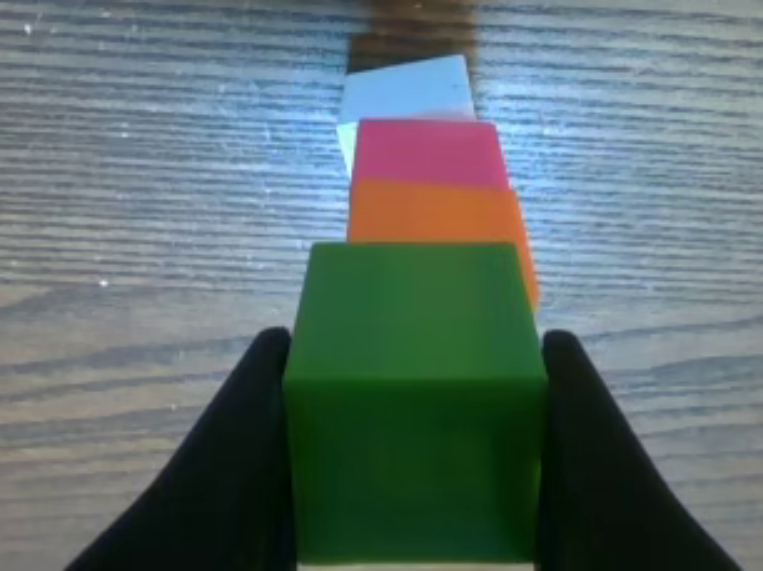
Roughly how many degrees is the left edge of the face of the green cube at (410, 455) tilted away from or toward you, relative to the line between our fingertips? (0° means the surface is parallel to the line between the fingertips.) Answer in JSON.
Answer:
{"direction": "none", "degrees": 0}
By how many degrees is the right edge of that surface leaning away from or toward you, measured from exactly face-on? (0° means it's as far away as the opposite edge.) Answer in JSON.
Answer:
{"direction": "toward", "degrees": 1}
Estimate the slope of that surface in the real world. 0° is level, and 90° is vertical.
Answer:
14 deg.
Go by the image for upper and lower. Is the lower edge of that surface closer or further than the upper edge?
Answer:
Further.
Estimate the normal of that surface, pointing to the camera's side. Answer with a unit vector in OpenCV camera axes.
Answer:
x=-0.05, y=0.36, z=-0.93
